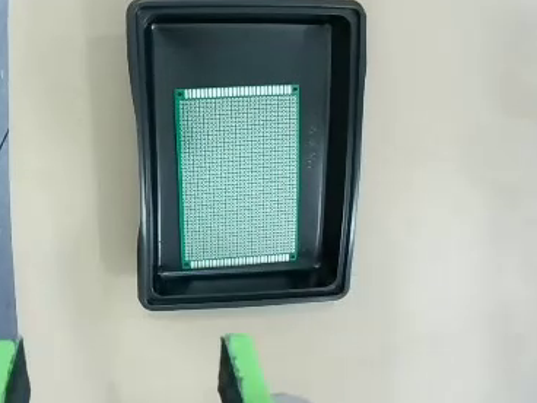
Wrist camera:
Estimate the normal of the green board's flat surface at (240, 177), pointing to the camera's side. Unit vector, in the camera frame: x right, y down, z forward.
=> [0.25, 0.30, -0.92]
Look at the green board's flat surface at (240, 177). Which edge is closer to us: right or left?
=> Left
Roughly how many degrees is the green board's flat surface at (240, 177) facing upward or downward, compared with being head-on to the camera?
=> 15° down
